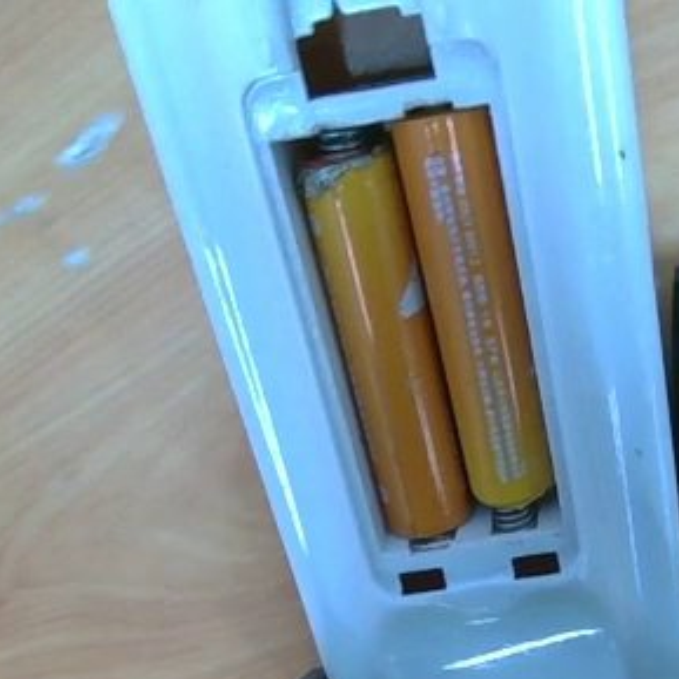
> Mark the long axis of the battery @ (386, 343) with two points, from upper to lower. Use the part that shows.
(338, 130) and (429, 537)
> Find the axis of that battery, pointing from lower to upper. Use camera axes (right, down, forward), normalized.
(-0.22, -0.94, -0.25)
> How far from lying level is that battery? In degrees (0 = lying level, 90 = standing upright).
1 degree
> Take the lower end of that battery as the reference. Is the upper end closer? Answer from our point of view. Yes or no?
yes
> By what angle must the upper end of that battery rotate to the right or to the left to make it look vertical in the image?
turn it right by 13 degrees
